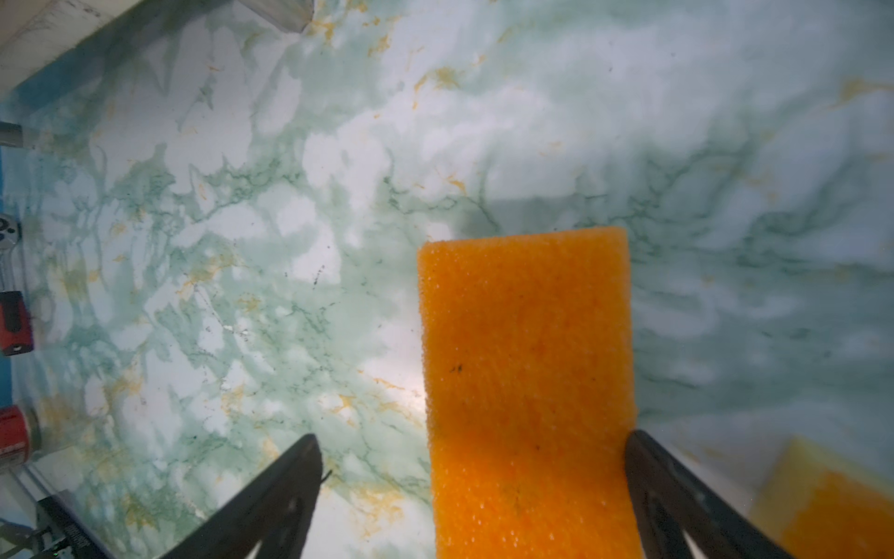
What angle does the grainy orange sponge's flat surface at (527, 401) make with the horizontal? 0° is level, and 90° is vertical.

15 deg

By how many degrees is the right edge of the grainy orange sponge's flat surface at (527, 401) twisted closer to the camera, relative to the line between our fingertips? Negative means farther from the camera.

10

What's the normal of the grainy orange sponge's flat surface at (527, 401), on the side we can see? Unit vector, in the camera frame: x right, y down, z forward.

(-0.24, 0.05, -0.97)

